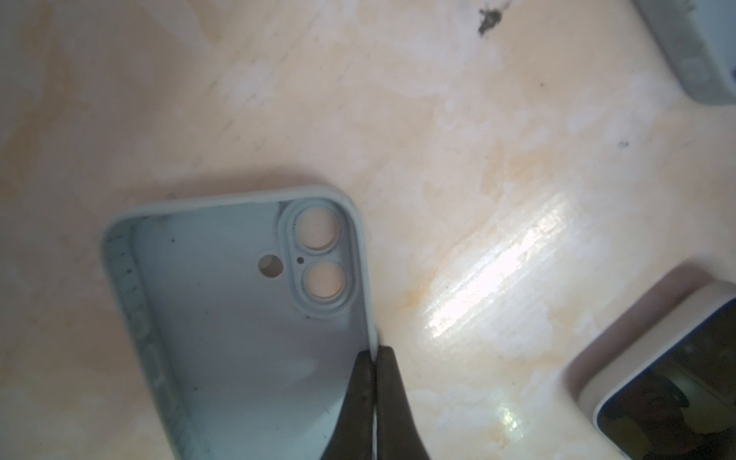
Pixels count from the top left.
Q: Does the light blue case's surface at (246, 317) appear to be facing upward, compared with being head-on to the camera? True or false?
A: False
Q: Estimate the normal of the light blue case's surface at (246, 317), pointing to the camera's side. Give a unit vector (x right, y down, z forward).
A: x=0.03, y=0.26, z=-0.97
